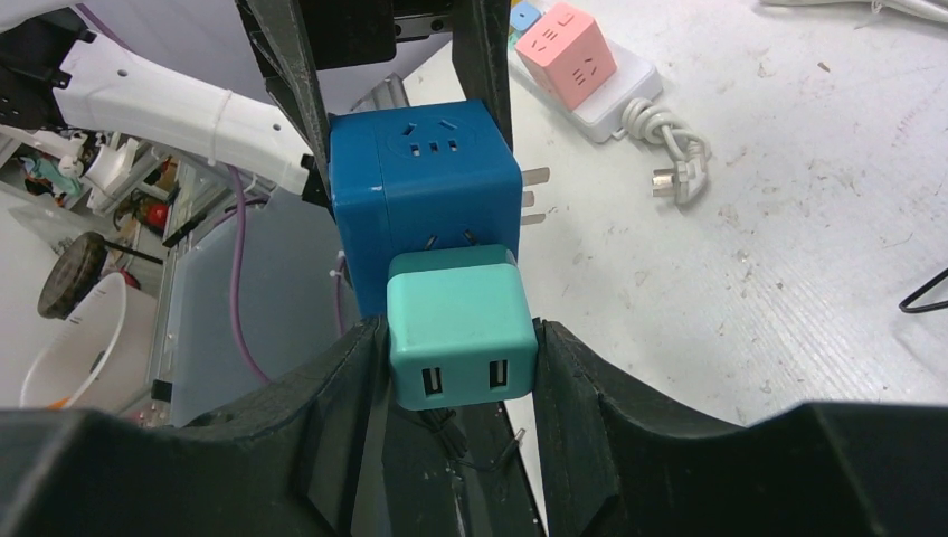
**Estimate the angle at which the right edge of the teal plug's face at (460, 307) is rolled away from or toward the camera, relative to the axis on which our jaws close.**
Toward by 2°.

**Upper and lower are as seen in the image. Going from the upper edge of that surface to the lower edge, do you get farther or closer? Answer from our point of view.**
Closer.

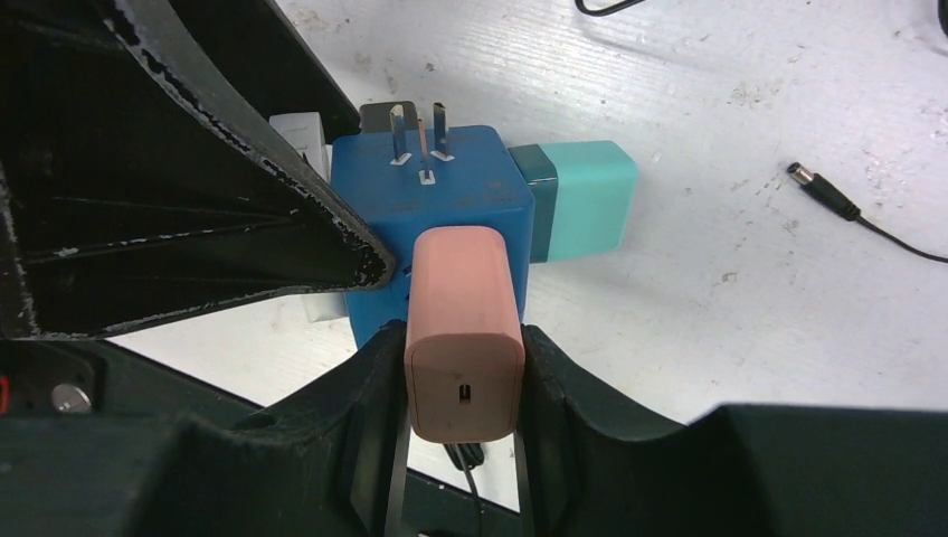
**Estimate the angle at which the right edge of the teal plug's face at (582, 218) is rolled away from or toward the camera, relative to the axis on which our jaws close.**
Away by 10°.

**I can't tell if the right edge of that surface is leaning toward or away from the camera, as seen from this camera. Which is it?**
Away.

